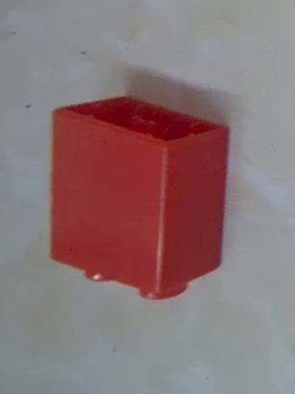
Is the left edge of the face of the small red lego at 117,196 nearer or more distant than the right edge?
more distant
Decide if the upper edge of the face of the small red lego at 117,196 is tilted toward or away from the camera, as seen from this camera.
toward
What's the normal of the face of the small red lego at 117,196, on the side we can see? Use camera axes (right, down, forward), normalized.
[-0.76, 0.27, -0.59]
